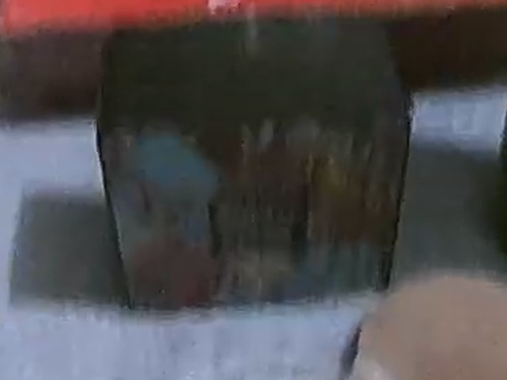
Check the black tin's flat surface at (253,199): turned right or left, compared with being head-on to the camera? right
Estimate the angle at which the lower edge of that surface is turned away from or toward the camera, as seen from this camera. away by 44 degrees
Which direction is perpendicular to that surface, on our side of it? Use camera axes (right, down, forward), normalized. [0.11, 0.69, -0.72]
